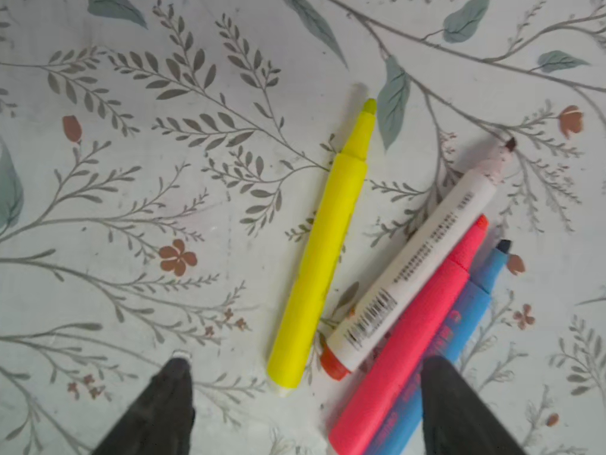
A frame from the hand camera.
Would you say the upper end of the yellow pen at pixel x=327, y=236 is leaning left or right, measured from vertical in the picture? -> right
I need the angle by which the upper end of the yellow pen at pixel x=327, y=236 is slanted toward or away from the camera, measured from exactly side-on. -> toward by 8°
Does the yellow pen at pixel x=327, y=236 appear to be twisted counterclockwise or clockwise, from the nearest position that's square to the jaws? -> clockwise
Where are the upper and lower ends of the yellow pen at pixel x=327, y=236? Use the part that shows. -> x=372, y=99 and x=275, y=392
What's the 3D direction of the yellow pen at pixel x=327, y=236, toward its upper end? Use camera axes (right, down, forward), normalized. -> [0.33, -0.94, -0.12]
